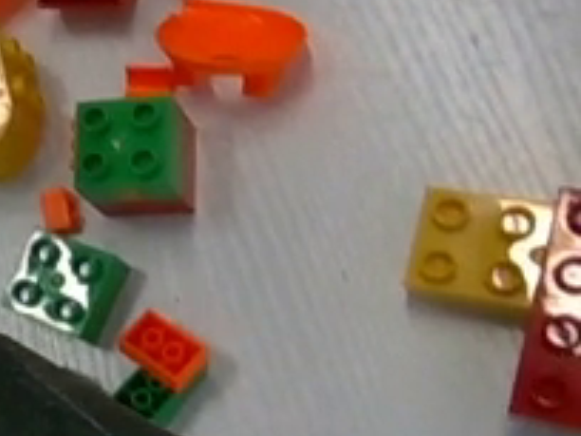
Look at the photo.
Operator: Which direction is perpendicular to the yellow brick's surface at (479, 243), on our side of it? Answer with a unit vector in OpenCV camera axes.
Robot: [-0.26, -0.24, -0.93]
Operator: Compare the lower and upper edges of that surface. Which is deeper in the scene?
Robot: upper
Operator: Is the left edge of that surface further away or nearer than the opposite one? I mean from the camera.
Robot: further away
